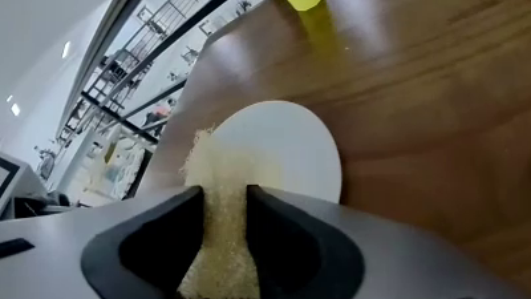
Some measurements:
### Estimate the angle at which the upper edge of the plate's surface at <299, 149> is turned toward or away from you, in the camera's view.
away from me by 20 deg

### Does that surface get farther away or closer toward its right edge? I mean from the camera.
closer

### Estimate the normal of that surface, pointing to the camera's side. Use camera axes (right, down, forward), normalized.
x=-0.58, y=-0.32, z=-0.75

